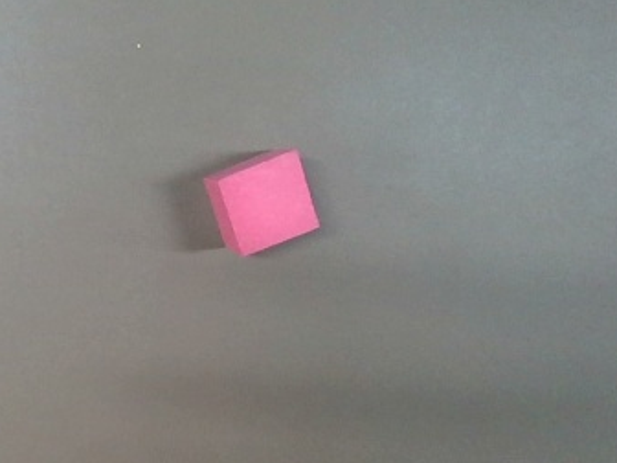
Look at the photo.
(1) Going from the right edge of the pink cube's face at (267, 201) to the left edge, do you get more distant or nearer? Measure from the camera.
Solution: nearer
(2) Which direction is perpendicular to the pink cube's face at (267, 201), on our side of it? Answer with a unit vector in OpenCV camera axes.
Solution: [0.29, 0.09, -0.95]
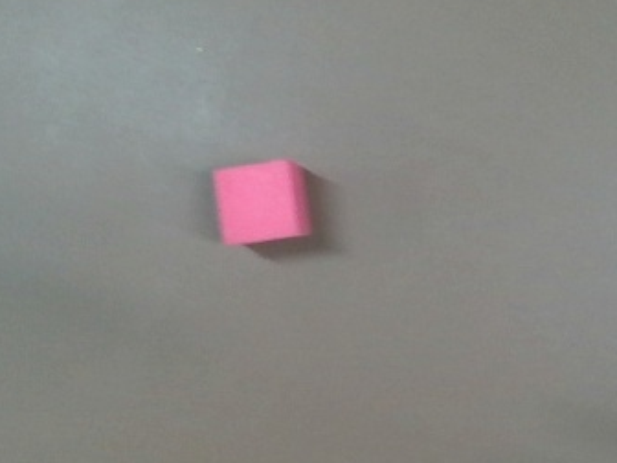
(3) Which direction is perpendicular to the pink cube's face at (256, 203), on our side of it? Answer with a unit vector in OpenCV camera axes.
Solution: [-0.16, -0.02, -0.99]
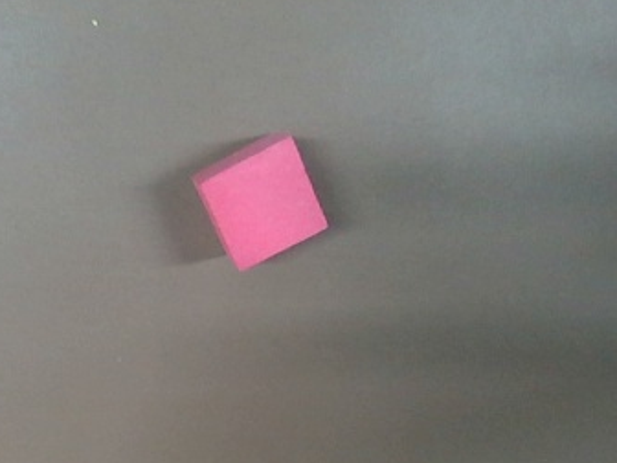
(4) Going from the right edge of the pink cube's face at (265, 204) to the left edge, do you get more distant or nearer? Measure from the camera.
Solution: nearer
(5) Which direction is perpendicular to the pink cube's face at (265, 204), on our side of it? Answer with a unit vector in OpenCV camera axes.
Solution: [0.21, 0.13, -0.97]
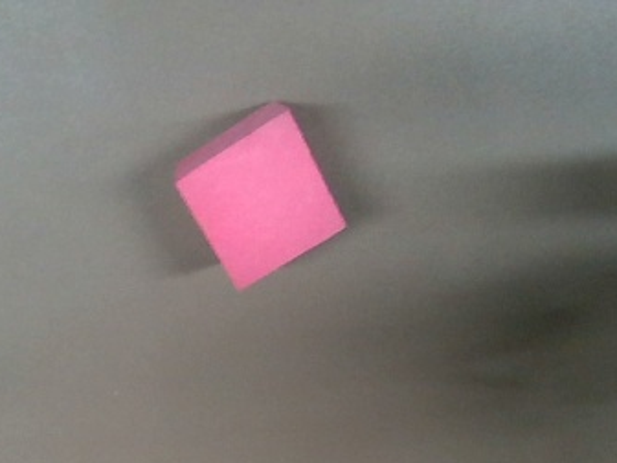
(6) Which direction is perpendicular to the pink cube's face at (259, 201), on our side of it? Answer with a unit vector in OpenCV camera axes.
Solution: [0.13, 0.20, -0.97]
